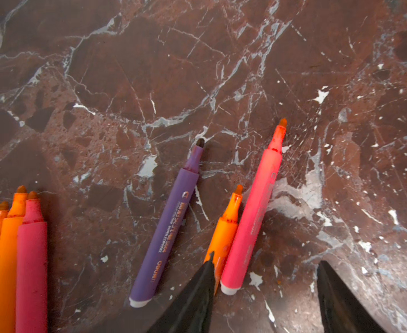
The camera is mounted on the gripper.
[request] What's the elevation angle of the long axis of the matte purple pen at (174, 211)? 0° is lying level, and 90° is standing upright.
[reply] 1 deg.
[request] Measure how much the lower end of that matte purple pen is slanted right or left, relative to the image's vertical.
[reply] 21 deg left.
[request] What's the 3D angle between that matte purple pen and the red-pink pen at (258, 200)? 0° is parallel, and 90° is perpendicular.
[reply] 1 deg.
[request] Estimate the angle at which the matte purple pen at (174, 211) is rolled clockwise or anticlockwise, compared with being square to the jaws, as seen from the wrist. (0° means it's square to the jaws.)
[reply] 24 deg clockwise.
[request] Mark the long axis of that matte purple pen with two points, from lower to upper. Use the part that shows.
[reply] (136, 307) and (202, 138)
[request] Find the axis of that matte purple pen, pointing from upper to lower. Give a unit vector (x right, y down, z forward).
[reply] [-0.36, 0.93, -0.01]
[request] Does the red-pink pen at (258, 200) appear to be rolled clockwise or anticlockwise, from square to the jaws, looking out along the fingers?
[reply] Clockwise.
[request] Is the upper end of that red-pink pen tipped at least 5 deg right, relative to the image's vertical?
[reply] Yes.
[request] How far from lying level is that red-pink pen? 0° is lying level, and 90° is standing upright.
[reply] 1 deg.
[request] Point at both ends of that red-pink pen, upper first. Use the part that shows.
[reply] (285, 118) and (227, 294)
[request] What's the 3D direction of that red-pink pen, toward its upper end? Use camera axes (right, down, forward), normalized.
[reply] [0.35, -0.94, 0.01]
